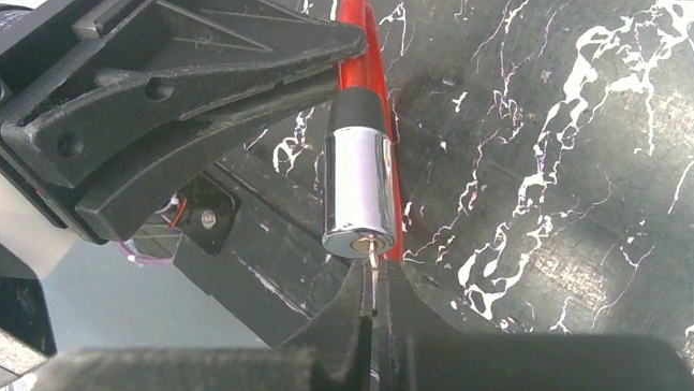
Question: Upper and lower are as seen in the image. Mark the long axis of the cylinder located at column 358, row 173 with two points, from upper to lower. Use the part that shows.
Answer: column 358, row 87 and column 359, row 257

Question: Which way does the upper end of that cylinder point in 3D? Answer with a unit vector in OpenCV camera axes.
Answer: x=0.00, y=-0.91, z=0.42

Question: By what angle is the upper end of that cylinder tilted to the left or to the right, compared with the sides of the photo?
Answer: 0°

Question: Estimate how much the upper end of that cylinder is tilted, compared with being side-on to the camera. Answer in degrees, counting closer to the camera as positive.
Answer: -29

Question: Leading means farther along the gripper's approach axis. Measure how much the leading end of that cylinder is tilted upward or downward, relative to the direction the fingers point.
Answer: 17° up

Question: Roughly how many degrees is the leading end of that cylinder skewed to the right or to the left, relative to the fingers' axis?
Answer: 1° left

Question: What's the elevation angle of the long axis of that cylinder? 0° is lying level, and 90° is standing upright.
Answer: 23°

